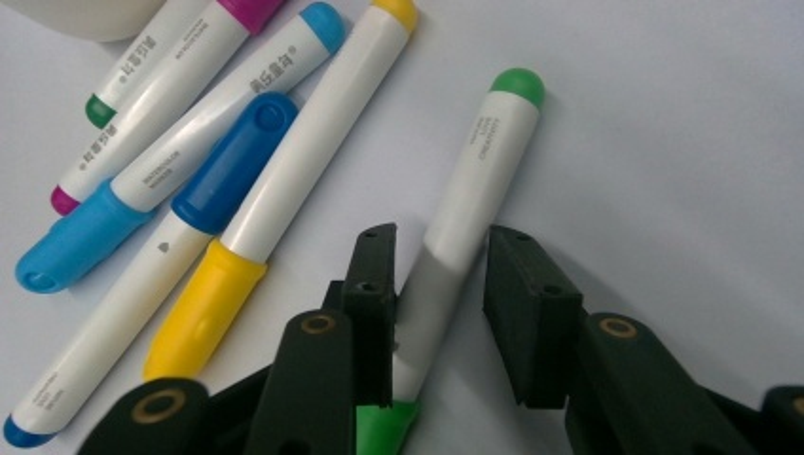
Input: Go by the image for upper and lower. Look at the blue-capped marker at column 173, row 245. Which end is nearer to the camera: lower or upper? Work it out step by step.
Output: Ends: lower column 21, row 447; upper column 284, row 95
Axis, upper to lower (right, down, forward): [-0.62, 0.78, 0.07]
Result: upper
